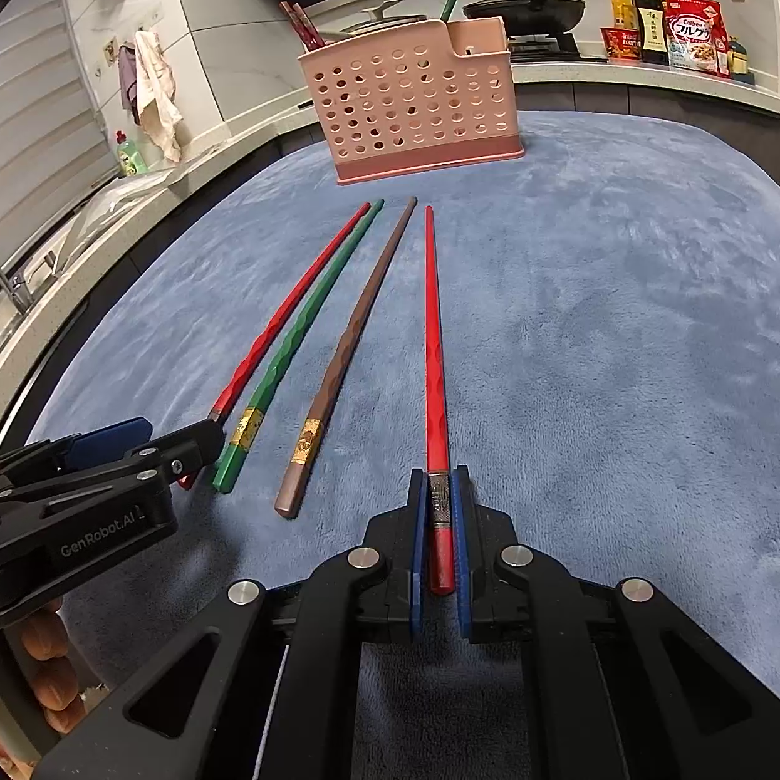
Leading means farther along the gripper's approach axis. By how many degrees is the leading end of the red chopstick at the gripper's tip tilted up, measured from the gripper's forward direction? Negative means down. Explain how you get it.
Ends: upper (428, 207); lower (444, 594)
Axis, lower to upper (right, down, forward): x=0.05, y=-0.76, z=0.65
Fingers: x=0.13, y=-0.26, z=0.96
Result: 34

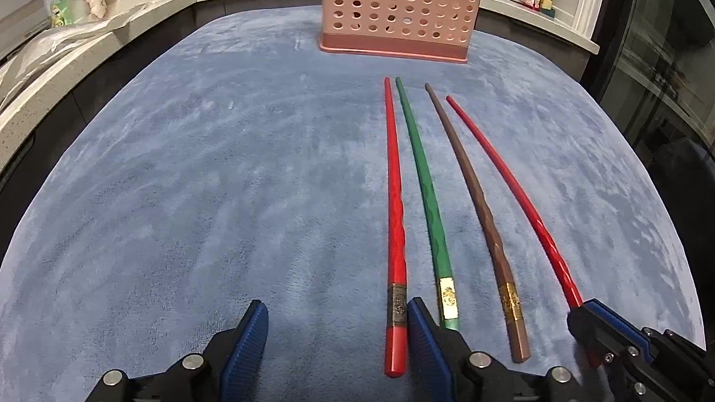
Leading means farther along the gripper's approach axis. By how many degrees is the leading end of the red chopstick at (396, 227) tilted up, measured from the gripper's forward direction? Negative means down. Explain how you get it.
Ends: upper (386, 77); lower (394, 376)
Axis, lower to upper (right, down, forward): x=0.05, y=-0.75, z=0.66
Fingers: x=-0.09, y=-0.18, z=0.98
Result: 38

